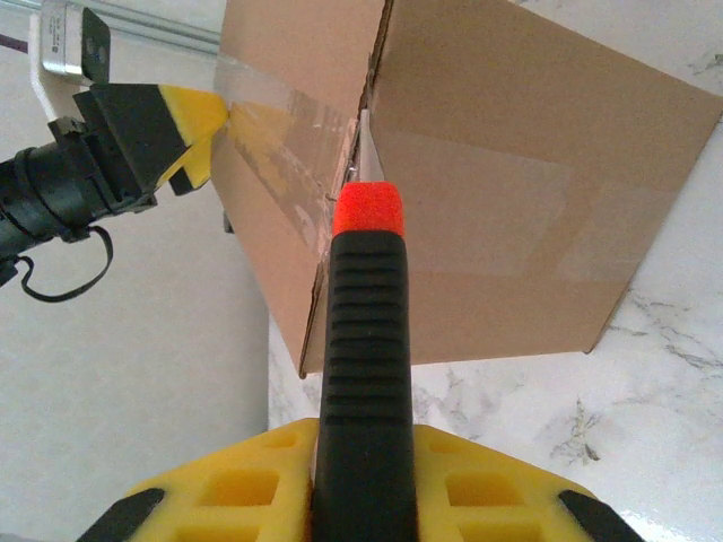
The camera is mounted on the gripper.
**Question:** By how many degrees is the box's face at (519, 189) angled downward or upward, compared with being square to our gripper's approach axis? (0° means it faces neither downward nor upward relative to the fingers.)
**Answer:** 7 degrees down

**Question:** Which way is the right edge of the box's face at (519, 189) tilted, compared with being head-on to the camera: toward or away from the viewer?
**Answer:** Away

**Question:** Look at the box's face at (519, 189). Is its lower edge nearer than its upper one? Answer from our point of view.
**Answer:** Nope

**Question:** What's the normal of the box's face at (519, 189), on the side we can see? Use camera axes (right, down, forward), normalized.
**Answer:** [0.42, 0.47, -0.78]

